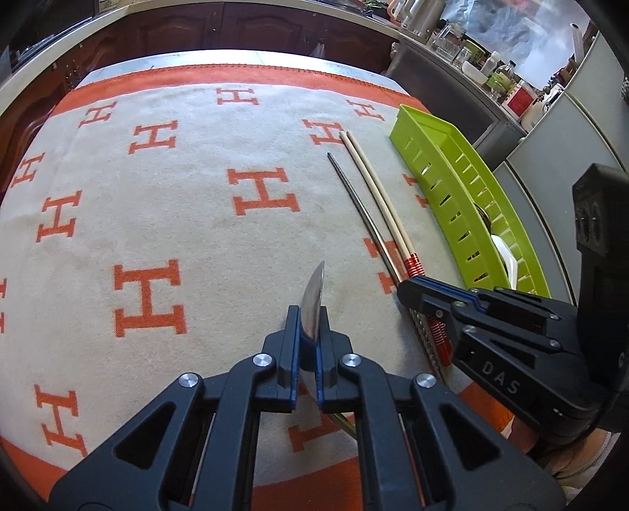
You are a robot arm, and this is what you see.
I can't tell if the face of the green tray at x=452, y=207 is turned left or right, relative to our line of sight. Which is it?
Left.

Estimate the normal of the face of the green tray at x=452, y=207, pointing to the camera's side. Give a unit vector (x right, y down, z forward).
(-0.95, 0.14, -0.27)

